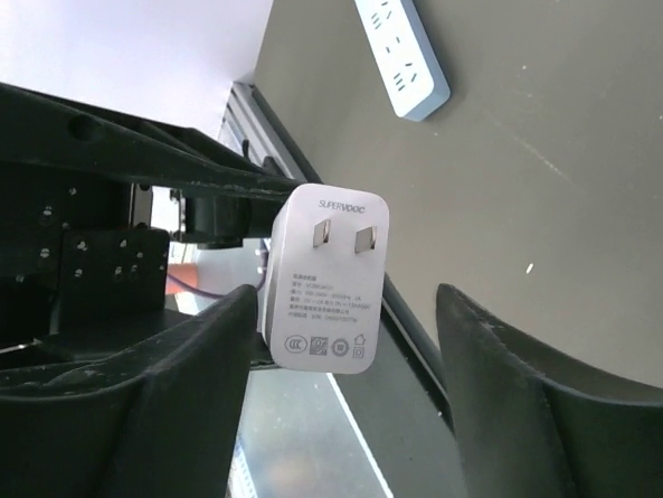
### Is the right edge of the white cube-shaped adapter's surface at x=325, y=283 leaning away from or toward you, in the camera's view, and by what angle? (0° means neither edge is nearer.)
away by 7°

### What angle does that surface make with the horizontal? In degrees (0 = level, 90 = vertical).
65°

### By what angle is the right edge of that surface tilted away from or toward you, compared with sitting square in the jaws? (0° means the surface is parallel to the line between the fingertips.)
away by 11°

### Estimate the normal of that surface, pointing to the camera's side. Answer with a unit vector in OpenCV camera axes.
x=0.14, y=-0.07, z=-0.99

